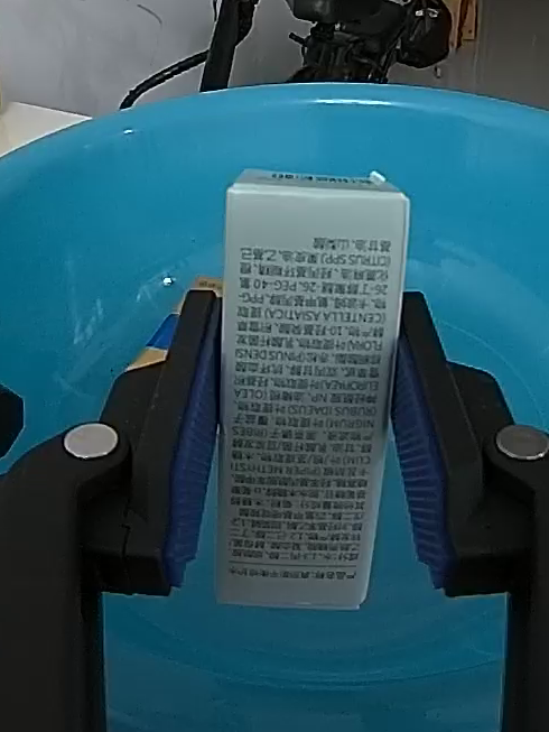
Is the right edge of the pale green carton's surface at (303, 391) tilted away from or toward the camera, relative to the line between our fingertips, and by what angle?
0°
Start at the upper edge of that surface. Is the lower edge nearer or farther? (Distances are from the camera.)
Farther
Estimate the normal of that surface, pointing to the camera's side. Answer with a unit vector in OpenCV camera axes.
(-0.03, 0.34, -0.94)
